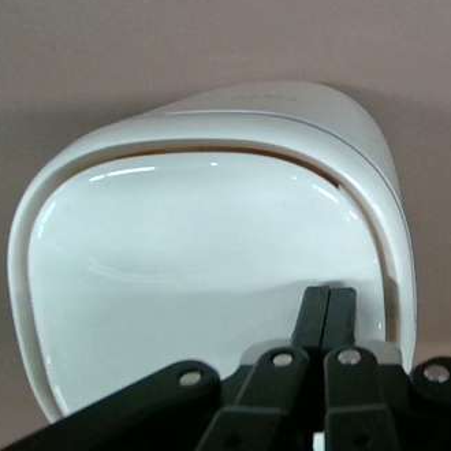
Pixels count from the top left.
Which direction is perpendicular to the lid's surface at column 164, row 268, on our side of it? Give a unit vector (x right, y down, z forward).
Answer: (-0.29, 0.44, -0.85)
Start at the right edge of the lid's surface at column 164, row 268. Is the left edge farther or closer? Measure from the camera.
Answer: farther
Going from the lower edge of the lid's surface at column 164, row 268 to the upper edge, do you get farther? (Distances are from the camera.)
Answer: no
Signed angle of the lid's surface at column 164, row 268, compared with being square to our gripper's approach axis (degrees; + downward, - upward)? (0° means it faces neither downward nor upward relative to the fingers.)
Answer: 8
